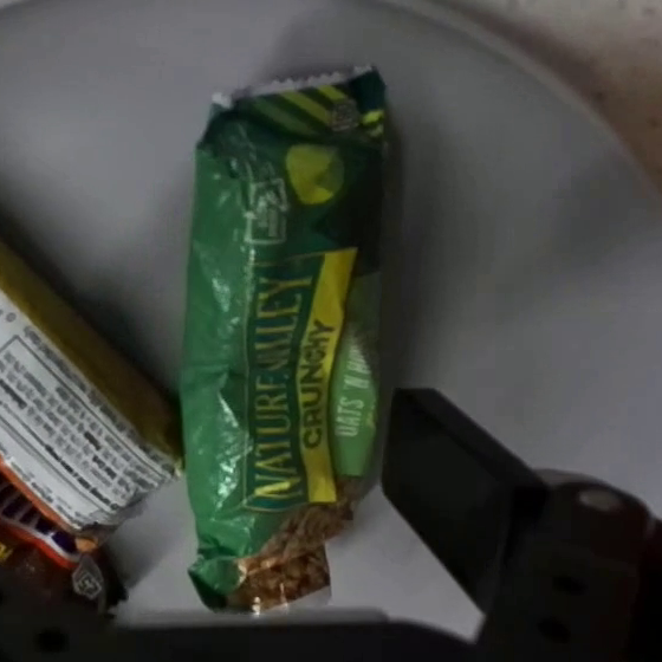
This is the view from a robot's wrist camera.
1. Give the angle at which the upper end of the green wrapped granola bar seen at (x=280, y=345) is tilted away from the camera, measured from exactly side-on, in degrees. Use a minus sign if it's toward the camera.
-19
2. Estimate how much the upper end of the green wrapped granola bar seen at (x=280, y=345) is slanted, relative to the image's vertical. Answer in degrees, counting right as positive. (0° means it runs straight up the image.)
4
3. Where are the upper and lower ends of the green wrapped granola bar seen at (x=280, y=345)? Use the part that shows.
(x=299, y=68) and (x=262, y=618)
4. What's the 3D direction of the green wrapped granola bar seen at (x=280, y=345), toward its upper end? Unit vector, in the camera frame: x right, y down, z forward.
(0.07, -0.96, -0.27)
